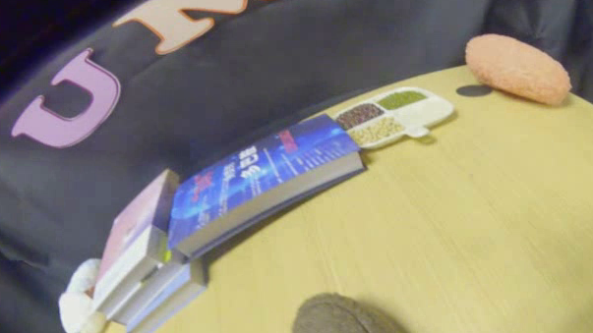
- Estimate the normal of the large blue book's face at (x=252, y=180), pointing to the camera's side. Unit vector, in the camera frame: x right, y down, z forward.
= x=-0.39, y=-0.78, z=-0.49
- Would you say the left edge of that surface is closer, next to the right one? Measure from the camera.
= nope
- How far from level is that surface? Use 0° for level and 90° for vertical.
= 7°
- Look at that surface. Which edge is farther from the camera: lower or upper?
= upper
